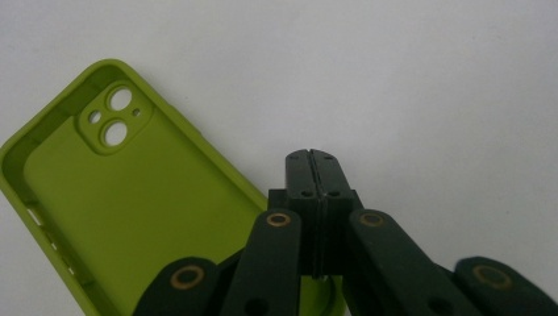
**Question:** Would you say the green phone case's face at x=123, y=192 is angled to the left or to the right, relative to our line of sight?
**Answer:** To the left.

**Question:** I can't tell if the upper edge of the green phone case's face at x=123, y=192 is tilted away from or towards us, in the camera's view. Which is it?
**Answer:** Away from us.

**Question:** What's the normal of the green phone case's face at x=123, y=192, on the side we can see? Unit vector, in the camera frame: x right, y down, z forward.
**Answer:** x=-0.13, y=-0.25, z=-0.96

